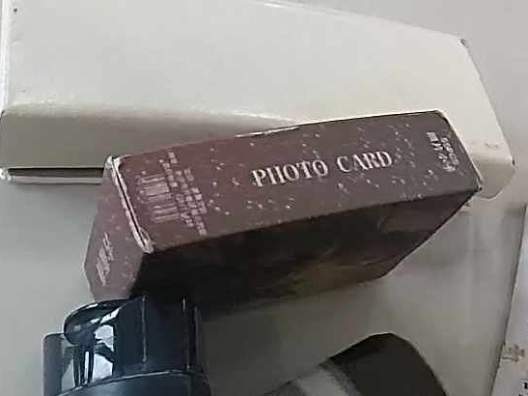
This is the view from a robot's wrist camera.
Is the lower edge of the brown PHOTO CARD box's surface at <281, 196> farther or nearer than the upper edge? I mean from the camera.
Nearer.
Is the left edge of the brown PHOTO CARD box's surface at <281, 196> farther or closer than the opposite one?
Closer.
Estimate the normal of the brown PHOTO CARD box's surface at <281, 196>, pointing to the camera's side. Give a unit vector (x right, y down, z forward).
[0.32, -0.48, -0.82]
